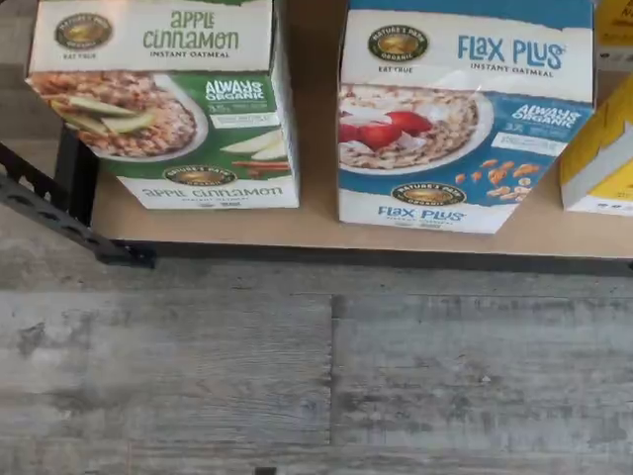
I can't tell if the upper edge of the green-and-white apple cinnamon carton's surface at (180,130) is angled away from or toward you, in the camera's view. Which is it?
Toward me.
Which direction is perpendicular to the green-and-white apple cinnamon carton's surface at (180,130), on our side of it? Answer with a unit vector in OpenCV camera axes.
(-0.01, 0.95, -0.30)
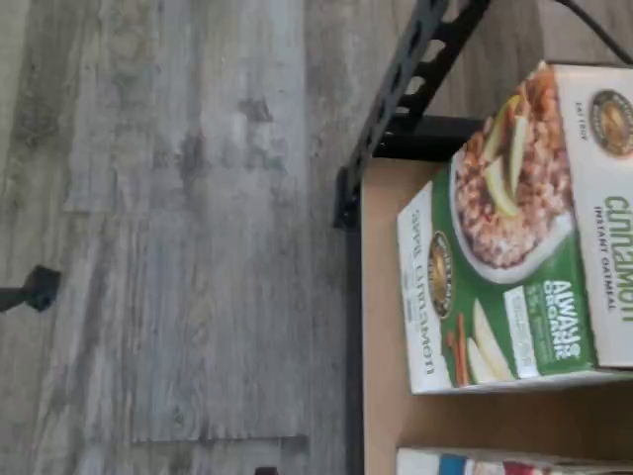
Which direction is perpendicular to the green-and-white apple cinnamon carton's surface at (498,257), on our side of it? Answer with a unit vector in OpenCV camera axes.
(-0.98, -0.02, -0.19)
